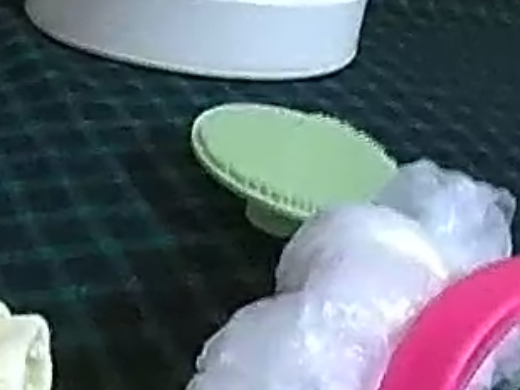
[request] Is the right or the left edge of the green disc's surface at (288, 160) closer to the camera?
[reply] the left edge
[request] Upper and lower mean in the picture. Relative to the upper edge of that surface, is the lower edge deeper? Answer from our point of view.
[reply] nope
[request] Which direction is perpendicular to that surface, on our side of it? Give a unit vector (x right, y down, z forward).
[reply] x=0.20, y=-0.84, z=-0.50
